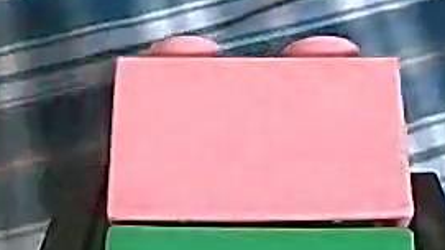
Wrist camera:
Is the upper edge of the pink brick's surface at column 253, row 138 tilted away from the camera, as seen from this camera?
Yes
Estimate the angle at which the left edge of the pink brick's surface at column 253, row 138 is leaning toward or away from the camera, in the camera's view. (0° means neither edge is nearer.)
Toward the camera by 3 deg
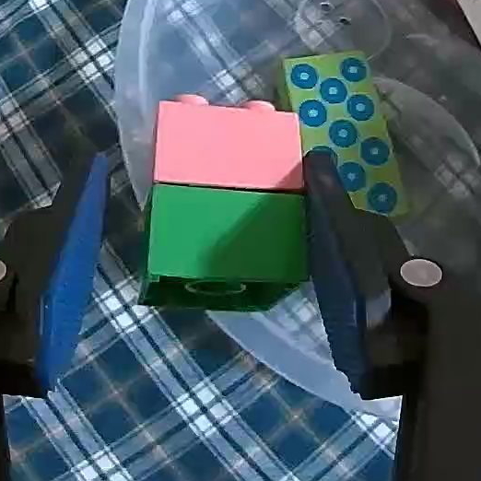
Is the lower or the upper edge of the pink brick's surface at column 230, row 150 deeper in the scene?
The upper edge
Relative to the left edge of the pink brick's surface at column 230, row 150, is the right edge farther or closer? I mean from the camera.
Farther
